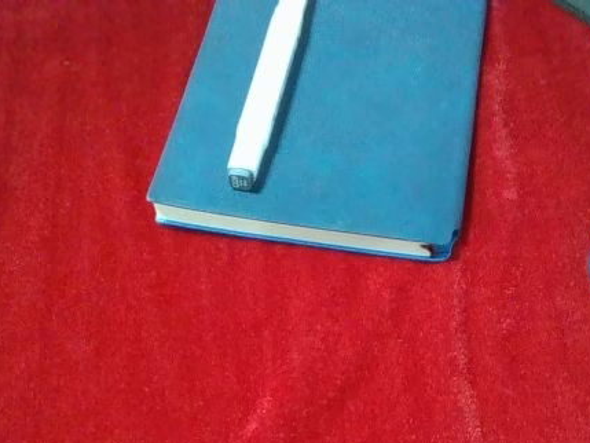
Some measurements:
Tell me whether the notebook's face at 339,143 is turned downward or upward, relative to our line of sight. Upward.
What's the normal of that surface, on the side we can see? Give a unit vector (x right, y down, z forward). x=-0.01, y=-0.60, z=-0.80
